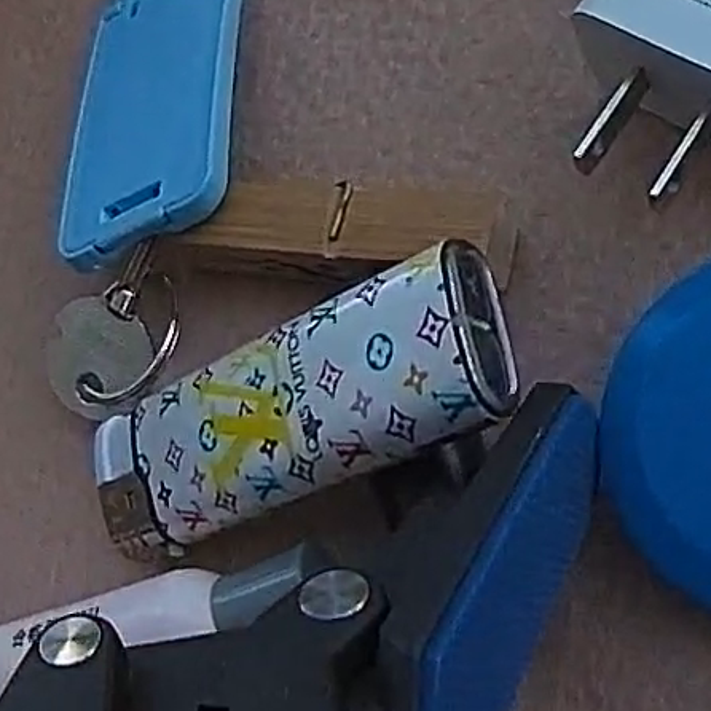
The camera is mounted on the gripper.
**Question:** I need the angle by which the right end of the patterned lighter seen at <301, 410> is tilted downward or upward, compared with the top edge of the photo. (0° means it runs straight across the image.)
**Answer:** 24 degrees up

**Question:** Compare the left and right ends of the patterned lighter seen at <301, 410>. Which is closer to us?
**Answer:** right

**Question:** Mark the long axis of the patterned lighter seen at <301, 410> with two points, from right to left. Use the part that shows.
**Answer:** <513, 315> and <94, 503>

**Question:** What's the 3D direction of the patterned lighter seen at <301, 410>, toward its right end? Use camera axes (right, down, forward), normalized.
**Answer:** x=0.72, y=-0.34, z=-0.61

